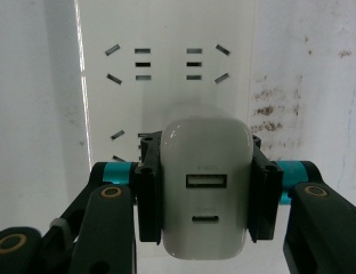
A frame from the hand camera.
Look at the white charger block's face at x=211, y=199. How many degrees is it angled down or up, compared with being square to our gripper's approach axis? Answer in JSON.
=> {"direction": "up", "degrees": 7}
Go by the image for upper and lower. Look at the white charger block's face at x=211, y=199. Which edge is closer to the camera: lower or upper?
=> Upper
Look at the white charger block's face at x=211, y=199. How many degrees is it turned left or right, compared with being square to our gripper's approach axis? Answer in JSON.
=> {"direction": "right", "degrees": 1}
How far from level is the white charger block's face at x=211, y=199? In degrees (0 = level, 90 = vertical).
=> 4°
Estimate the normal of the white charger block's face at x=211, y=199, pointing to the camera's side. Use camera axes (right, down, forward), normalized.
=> (0.05, 0.19, -0.98)
